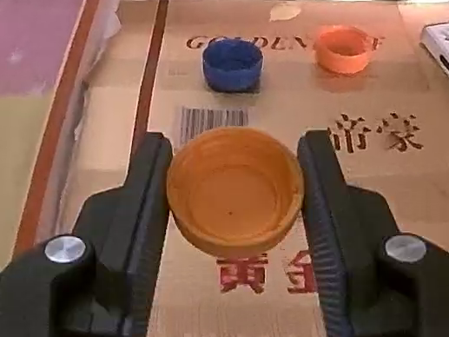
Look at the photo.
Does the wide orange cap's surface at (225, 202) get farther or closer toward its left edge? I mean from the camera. closer
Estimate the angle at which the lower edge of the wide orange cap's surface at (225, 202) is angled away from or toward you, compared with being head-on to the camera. 17° toward me
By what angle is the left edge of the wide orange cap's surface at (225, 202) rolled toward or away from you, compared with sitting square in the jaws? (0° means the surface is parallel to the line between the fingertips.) 9° toward me
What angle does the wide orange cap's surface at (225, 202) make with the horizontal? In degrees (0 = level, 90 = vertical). 15°
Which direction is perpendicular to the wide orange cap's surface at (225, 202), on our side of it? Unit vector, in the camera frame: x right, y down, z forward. [0.14, -0.35, -0.92]
